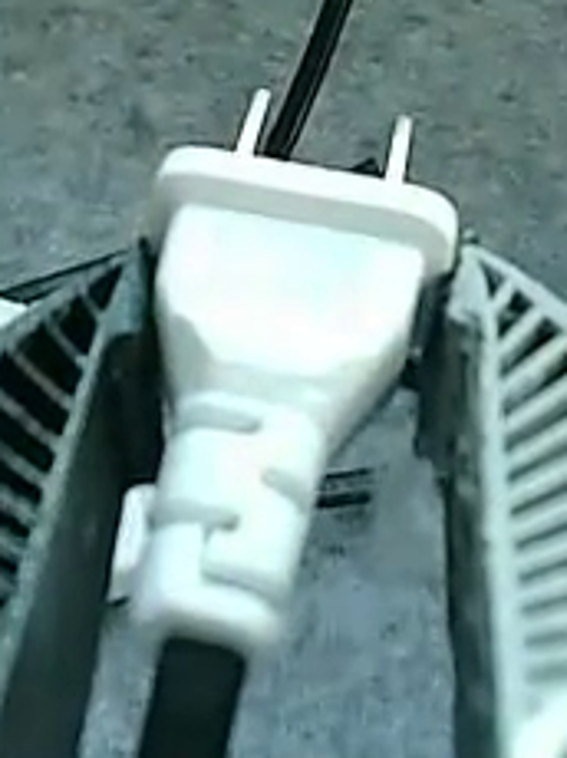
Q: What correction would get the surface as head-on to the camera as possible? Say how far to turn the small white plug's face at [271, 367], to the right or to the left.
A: Turn it 2° left
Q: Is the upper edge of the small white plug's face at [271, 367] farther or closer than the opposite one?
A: Farther
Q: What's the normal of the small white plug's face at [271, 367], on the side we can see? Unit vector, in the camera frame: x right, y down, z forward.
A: (0.03, -0.46, -0.89)
